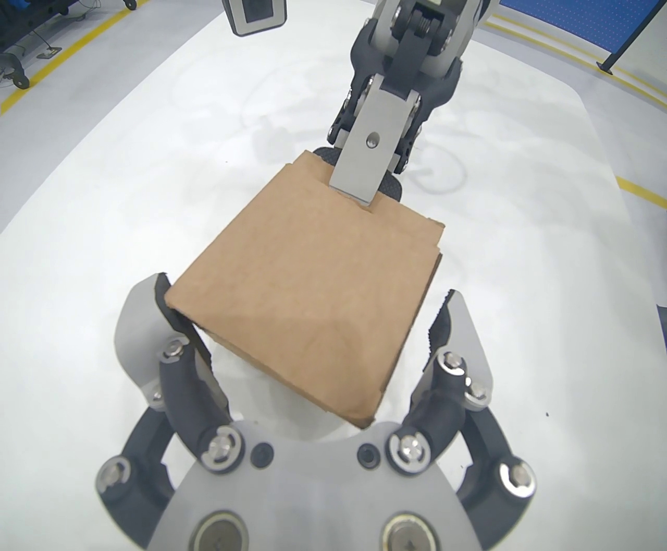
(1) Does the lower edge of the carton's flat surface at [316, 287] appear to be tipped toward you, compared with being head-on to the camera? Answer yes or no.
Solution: Yes
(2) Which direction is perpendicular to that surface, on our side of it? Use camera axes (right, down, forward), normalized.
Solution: x=0.17, y=-0.39, z=-0.91
